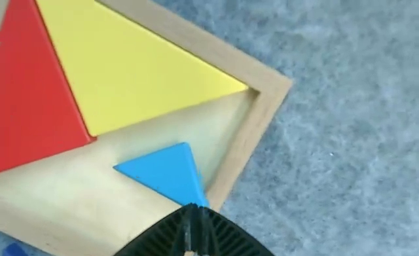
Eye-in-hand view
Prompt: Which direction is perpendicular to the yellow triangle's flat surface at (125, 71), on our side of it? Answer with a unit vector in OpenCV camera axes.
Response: [-0.03, 0.12, -0.99]

